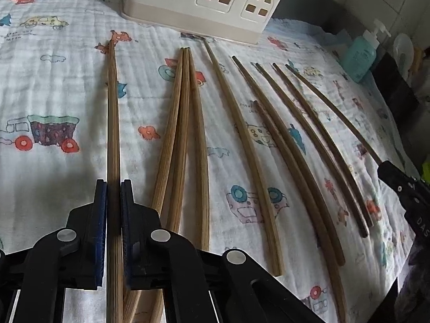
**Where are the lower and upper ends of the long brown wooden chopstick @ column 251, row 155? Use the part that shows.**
column 279, row 275 and column 202, row 39

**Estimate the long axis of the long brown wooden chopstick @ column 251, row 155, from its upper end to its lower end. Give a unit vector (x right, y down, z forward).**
(0.24, 0.88, -0.42)

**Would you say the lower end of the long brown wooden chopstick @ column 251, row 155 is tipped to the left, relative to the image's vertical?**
No

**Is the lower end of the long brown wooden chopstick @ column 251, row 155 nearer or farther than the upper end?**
Nearer

